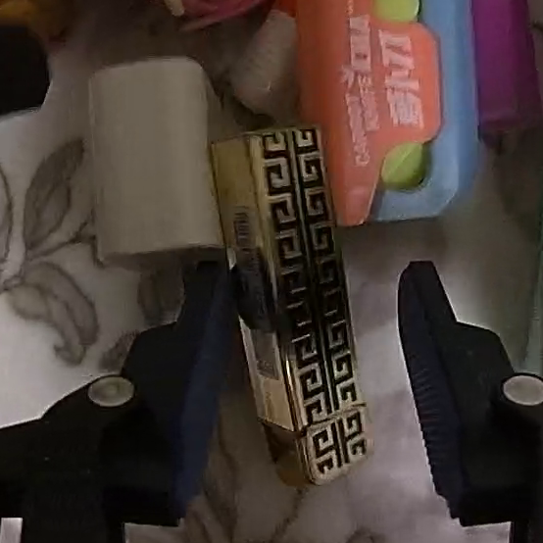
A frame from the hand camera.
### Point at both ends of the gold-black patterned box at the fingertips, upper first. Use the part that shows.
(265, 129) and (329, 481)

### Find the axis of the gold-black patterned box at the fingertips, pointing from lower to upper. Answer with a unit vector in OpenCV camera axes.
[-0.17, -0.98, -0.13]

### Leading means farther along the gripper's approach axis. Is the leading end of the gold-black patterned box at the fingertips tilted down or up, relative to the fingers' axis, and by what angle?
Up by 69 deg

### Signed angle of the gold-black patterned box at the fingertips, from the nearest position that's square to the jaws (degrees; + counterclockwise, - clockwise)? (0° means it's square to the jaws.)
11

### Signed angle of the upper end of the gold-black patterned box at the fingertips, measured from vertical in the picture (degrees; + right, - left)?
-10

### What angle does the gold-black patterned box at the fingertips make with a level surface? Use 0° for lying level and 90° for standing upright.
14 deg

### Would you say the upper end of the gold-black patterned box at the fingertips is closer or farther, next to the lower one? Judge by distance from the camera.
Closer

